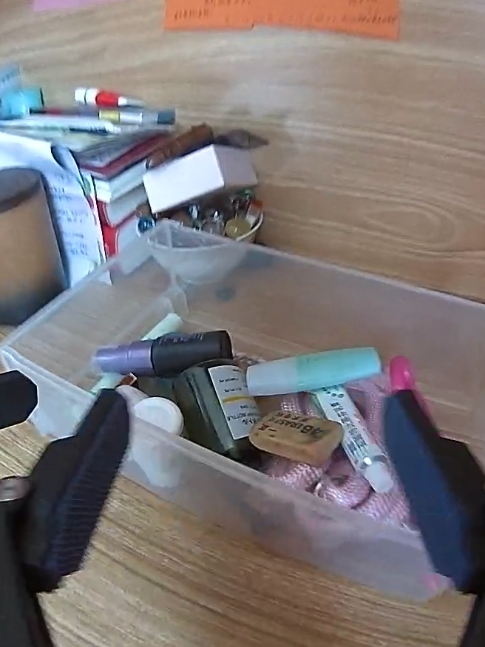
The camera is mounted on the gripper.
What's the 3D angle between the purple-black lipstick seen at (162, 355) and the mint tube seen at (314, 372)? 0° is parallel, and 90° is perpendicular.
9°
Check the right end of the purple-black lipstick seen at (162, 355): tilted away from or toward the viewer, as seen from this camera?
toward the viewer
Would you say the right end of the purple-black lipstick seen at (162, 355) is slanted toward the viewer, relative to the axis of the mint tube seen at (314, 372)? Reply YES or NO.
YES
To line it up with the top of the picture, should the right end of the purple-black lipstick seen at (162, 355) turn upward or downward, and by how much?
turn it downward by 9°
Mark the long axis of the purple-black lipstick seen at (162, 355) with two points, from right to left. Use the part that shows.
(232, 344) and (93, 365)
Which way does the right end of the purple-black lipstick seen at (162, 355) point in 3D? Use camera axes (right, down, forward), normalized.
(0.94, -0.17, -0.29)
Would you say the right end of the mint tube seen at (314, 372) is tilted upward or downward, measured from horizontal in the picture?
upward
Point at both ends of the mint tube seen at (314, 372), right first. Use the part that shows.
(382, 360) and (246, 382)
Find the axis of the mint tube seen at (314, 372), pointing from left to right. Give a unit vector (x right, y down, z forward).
(0.98, -0.16, -0.14)
